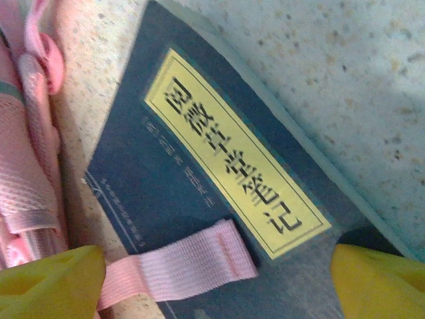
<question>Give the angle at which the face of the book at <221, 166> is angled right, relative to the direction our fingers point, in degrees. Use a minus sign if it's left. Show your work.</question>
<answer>Normal (right, down, forward): [-0.55, 0.20, -0.81]
Fingers: [0.01, -0.43, 0.90]
Result: -33</answer>
